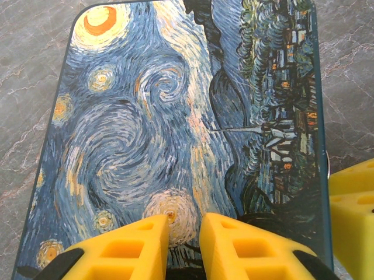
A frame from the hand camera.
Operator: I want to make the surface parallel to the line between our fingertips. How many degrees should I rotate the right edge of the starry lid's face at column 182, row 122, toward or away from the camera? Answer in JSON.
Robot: {"turn": "away", "degrees": 10}
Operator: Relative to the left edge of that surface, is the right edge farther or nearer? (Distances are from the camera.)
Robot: Nearer
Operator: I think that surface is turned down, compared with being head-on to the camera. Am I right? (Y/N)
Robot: N
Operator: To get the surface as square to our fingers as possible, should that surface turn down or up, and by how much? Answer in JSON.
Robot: {"turn": "down", "degrees": 41}
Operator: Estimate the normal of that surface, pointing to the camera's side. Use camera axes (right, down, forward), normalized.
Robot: [-0.19, -0.26, -0.95]
